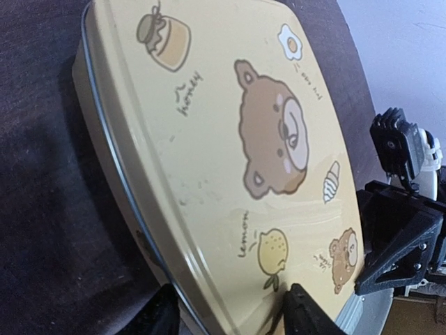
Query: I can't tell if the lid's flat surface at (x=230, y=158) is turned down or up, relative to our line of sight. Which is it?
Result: up
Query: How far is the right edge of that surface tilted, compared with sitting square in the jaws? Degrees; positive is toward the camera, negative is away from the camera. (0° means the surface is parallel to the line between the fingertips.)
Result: -36
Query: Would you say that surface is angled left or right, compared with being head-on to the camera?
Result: right
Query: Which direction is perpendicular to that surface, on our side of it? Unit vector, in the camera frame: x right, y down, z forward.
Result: [0.57, -0.10, -0.82]
